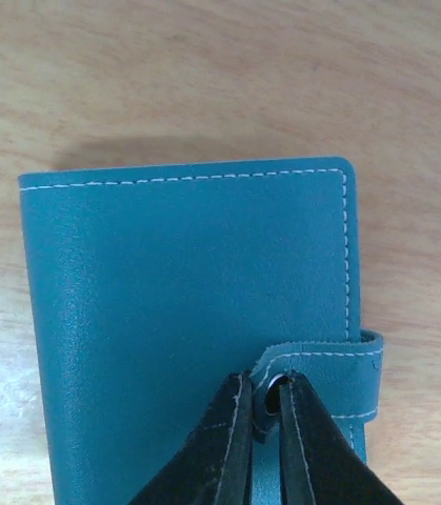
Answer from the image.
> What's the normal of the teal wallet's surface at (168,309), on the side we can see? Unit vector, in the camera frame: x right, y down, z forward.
x=0.08, y=0.09, z=-0.99
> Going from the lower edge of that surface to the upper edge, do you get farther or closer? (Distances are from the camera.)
Closer
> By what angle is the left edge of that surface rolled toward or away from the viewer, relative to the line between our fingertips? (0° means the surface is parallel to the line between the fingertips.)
Toward by 11 degrees
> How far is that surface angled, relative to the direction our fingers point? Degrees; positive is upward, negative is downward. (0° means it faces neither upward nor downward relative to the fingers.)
21
